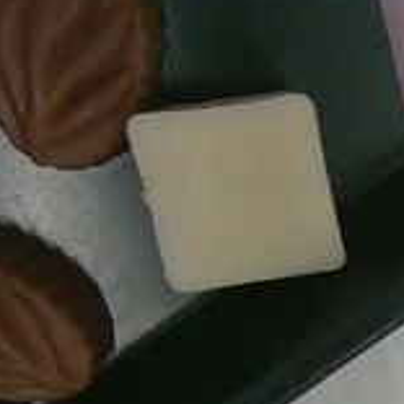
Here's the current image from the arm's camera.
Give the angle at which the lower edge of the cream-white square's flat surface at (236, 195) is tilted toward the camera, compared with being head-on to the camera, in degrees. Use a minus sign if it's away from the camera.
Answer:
-12
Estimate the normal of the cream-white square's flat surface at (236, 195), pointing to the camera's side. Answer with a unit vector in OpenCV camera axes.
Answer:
(-0.01, 0.21, -0.98)
